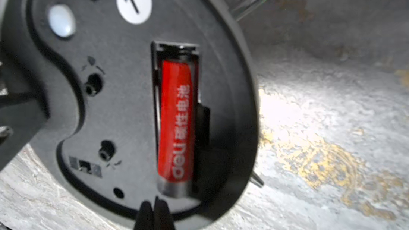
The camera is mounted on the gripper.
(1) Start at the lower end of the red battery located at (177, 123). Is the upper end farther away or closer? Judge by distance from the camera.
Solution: Closer
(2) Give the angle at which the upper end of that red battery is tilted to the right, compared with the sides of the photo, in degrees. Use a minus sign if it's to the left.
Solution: 0
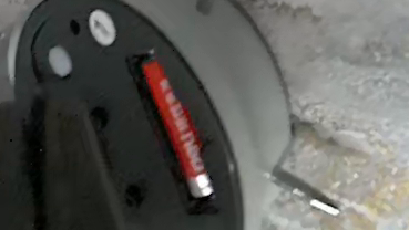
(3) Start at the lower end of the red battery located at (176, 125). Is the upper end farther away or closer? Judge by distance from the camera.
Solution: Closer
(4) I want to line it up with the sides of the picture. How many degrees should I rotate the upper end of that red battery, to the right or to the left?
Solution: Turn it to the right by 23 degrees
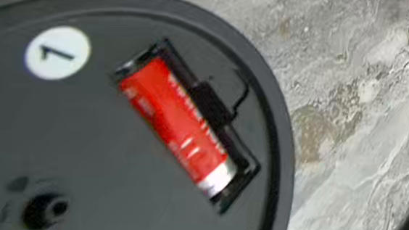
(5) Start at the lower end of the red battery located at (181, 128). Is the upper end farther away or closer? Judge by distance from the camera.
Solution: Closer
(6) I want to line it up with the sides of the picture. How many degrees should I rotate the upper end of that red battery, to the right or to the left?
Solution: Turn it to the right by 36 degrees
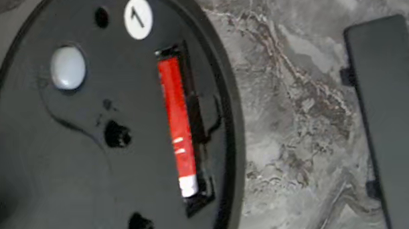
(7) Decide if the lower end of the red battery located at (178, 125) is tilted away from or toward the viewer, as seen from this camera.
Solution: Away from the viewer
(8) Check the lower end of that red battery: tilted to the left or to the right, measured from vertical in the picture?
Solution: To the right
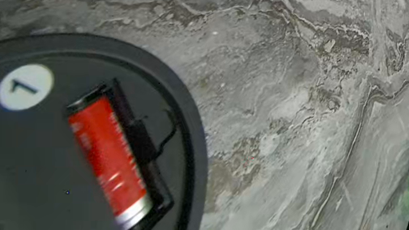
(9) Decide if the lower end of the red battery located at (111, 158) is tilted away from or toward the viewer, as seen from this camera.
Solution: Away from the viewer
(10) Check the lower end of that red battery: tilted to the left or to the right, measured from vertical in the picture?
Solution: To the right
